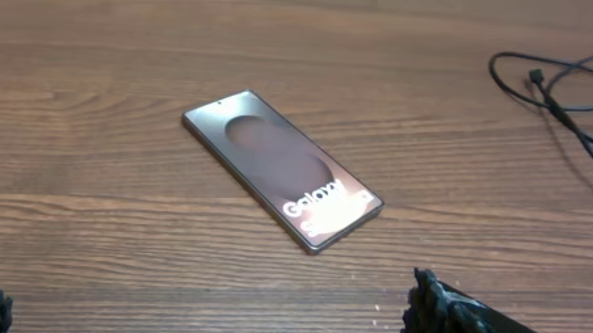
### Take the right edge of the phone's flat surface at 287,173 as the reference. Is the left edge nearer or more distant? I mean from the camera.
nearer

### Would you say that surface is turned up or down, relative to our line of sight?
up

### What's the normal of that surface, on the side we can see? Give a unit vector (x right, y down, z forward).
(0.22, -0.69, -0.69)

